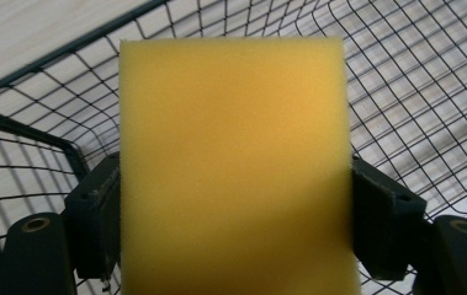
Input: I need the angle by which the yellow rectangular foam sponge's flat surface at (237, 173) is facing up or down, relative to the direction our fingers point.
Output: Up by 19°
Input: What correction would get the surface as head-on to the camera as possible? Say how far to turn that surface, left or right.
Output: Turn it left by 9°
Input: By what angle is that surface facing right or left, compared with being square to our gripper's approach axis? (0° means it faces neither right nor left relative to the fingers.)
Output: Right by 2°
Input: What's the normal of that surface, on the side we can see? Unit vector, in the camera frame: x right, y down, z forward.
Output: [0.14, -0.02, -0.99]
